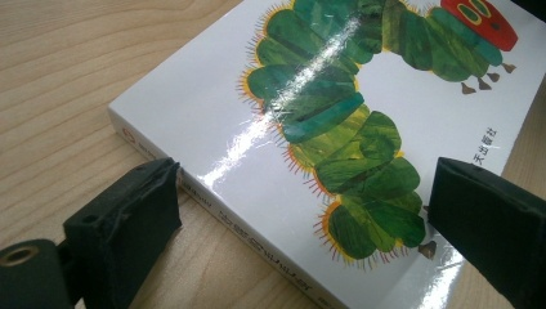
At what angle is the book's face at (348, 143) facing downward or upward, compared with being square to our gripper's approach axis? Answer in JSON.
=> {"direction": "up", "degrees": 42}
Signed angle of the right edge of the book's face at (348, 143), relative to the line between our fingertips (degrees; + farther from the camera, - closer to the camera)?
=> 12
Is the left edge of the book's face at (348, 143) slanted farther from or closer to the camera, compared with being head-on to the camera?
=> closer
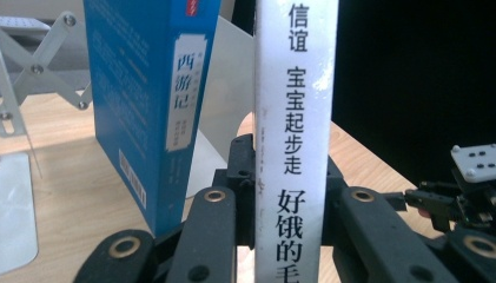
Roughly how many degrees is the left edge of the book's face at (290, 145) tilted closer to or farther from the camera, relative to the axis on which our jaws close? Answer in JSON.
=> {"direction": "none", "degrees": 0}
